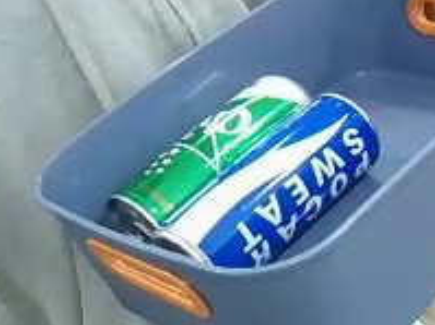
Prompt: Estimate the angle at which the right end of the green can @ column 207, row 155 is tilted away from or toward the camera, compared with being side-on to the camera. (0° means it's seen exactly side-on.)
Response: 22° away

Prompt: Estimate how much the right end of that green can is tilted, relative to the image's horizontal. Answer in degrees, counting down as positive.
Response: -37

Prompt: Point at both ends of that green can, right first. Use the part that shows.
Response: column 302, row 87 and column 115, row 227

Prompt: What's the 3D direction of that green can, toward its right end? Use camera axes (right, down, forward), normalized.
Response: (0.73, -0.57, 0.37)

